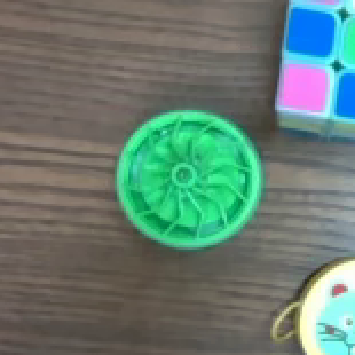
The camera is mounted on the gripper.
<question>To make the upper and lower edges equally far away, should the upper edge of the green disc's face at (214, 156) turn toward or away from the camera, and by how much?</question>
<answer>Turn it 5° toward the camera.</answer>
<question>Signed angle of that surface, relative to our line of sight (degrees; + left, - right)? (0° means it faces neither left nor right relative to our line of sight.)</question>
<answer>5</answer>
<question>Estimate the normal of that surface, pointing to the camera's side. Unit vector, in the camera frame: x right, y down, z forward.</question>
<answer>x=-0.14, y=-0.06, z=-0.99</answer>
